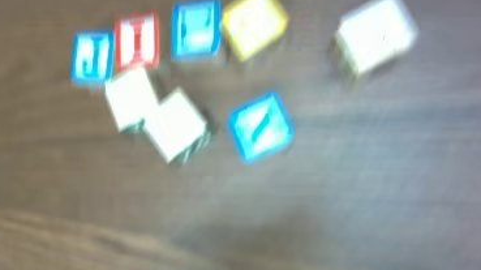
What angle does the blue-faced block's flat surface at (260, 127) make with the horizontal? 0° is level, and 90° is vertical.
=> 2°
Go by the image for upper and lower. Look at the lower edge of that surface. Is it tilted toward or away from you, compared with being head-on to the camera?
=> Toward
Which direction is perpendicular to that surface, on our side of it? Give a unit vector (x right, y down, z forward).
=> [-0.12, -0.14, -0.98]
